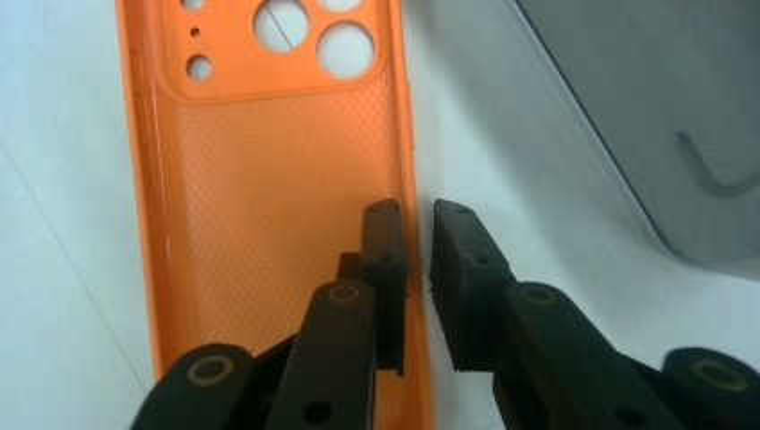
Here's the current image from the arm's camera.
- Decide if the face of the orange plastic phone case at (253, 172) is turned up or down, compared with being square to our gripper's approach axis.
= up
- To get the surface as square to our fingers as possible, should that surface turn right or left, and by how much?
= turn it right by 1 deg
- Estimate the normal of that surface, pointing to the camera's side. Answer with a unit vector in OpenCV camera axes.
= x=-0.01, y=0.03, z=-1.00
